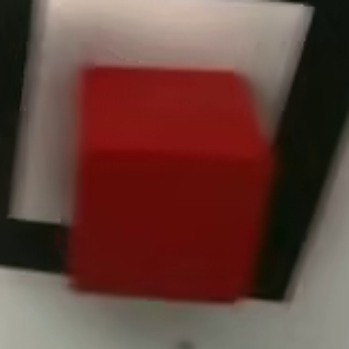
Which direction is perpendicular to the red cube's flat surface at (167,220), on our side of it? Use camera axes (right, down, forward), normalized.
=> x=0.07, y=0.54, z=-0.84
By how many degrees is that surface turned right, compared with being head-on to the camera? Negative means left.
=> 4
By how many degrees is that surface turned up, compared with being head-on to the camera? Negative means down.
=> -35
